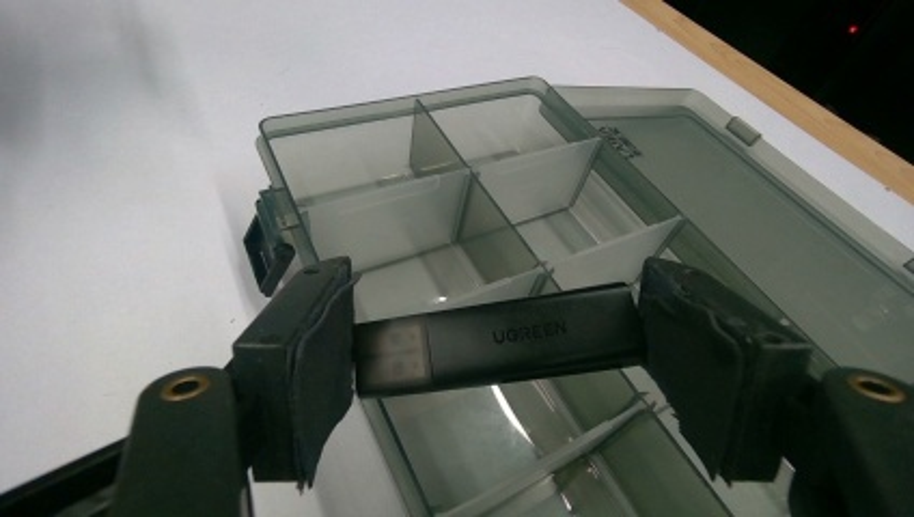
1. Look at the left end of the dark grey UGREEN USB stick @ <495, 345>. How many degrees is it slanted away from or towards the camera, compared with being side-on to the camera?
4 degrees towards the camera
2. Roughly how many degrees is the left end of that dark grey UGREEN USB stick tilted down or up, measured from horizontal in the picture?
10 degrees down
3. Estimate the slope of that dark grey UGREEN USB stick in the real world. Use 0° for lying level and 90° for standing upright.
13 degrees
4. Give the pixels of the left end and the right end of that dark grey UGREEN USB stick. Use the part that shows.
<354, 369> and <639, 320>
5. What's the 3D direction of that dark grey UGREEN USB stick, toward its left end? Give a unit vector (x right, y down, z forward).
x=-0.99, y=0.17, z=-0.02
